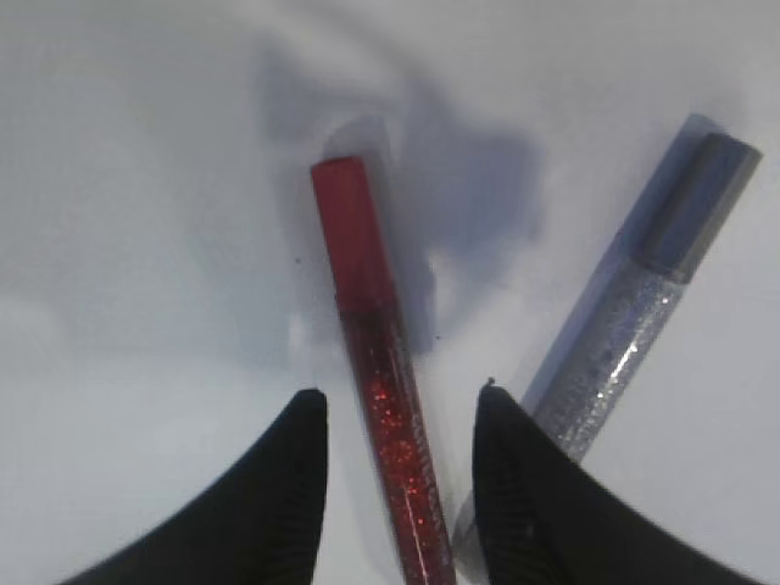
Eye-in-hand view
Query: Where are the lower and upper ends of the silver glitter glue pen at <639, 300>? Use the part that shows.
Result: <552, 445> and <736, 140>
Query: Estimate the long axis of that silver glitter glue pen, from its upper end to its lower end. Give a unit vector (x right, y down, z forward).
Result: x=-0.42, y=0.87, z=0.27
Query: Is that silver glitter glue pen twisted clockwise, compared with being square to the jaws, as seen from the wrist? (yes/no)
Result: Yes
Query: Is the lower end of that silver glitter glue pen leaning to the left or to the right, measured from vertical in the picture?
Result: Left
